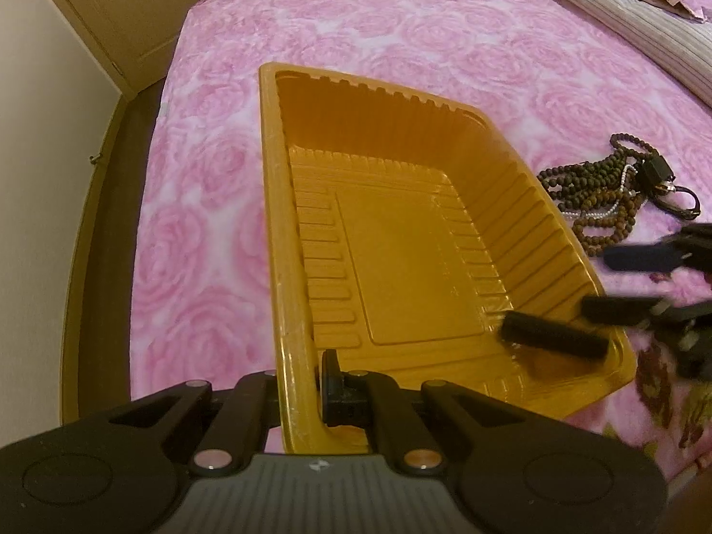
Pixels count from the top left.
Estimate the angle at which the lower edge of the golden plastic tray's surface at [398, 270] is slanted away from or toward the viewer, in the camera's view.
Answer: 37 degrees toward
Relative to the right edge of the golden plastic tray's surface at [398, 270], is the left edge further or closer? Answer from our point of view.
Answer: closer
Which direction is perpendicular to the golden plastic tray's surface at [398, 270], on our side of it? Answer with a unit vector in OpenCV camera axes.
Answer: [0.33, -0.55, -0.77]
